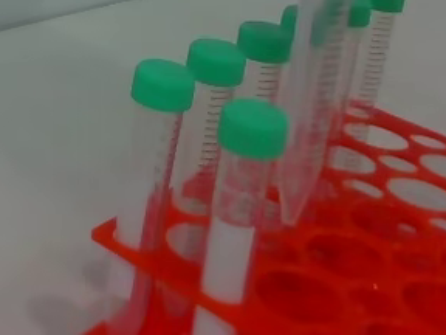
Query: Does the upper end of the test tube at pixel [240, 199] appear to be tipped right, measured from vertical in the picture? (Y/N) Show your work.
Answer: Ends: upper [260, 101]; lower [219, 302]
Result: Y
